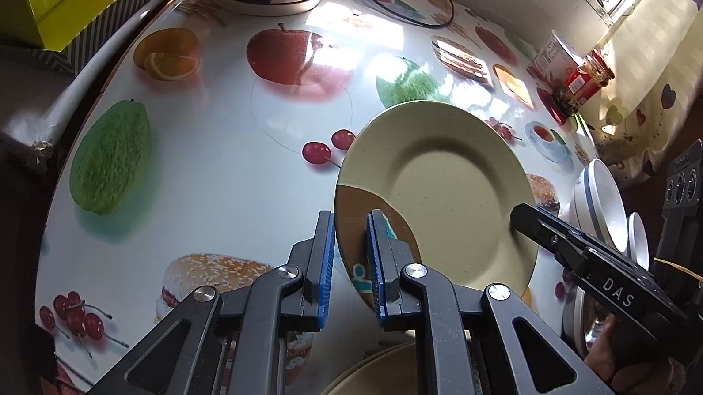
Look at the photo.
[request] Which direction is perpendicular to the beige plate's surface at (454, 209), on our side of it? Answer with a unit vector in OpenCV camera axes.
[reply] (0.28, -0.23, -0.93)
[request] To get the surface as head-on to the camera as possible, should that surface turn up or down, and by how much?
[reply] turn it 15 degrees down
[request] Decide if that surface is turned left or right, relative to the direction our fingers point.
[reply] right
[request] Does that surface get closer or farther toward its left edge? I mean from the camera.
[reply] closer
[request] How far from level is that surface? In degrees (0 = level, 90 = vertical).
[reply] 7 degrees
